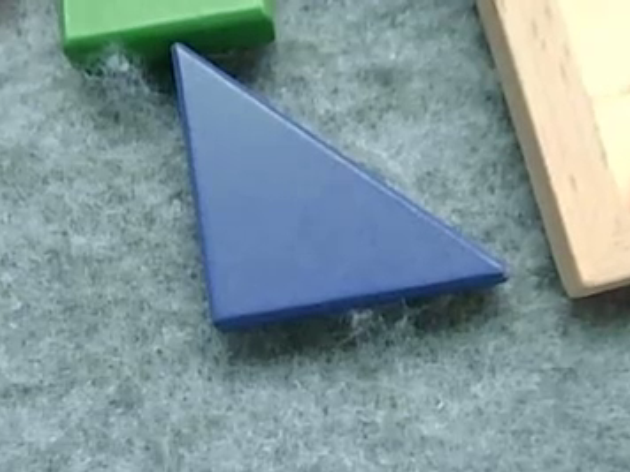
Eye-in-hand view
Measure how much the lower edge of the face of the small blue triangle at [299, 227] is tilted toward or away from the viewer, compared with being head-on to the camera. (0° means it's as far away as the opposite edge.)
Toward by 17 degrees

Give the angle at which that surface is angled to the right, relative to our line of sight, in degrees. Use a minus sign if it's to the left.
-3

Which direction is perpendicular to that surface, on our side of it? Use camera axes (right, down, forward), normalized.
[-0.03, -0.28, -0.96]

